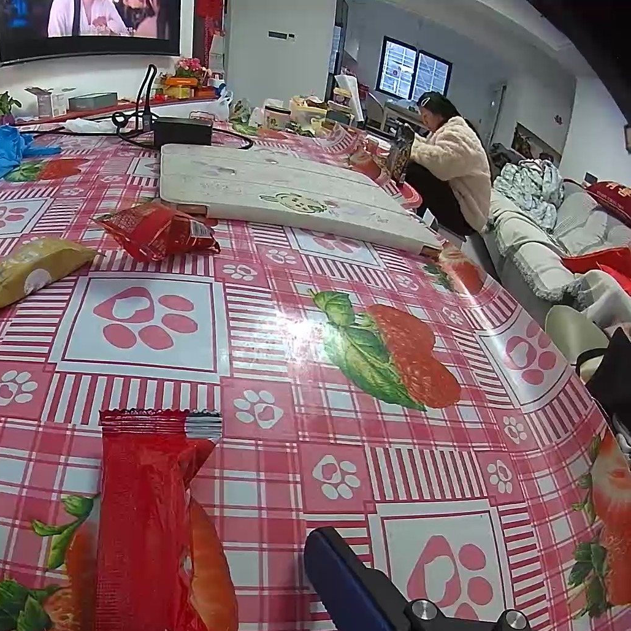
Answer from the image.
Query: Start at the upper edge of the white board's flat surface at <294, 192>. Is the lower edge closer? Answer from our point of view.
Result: yep
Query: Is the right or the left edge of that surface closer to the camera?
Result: the left edge
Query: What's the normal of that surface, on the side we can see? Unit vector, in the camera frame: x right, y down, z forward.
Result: (0.31, -0.76, -0.56)
